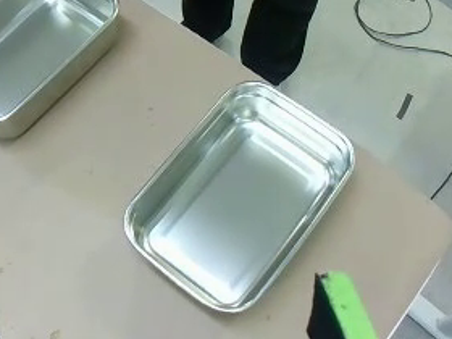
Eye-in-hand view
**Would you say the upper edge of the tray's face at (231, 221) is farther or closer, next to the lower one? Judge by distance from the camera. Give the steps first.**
Normal (right, down, forward): (0.05, -0.38, -0.92)
Result: Farther.

